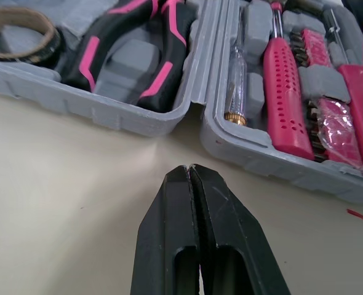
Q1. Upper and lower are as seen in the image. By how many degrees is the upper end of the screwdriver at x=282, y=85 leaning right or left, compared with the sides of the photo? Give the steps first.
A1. Ends: upper x=273, y=2; lower x=289, y=161
Result: 6 degrees left

